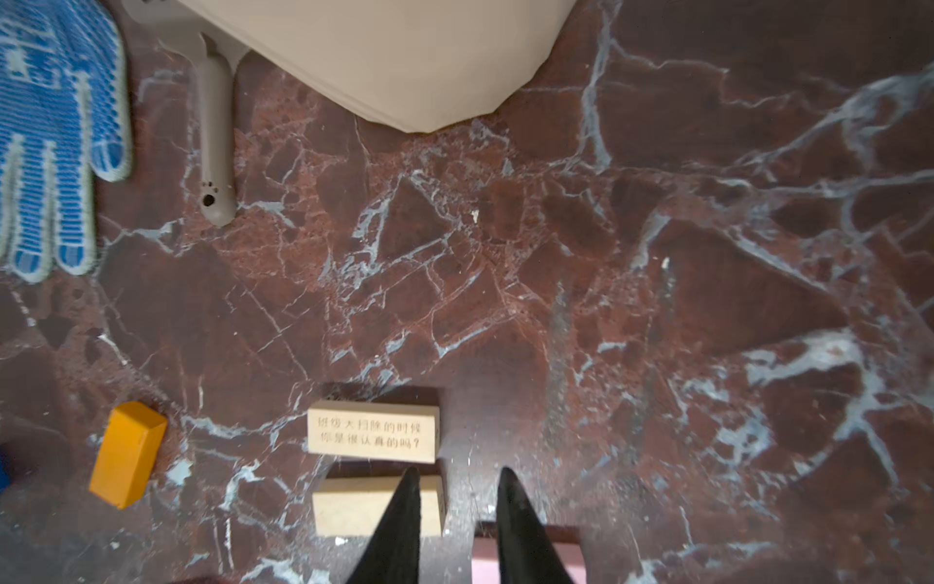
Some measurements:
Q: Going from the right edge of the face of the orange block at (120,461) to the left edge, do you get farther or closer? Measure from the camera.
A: Farther.
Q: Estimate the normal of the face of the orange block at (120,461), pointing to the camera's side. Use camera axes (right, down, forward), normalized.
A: (-0.10, 0.06, -0.99)
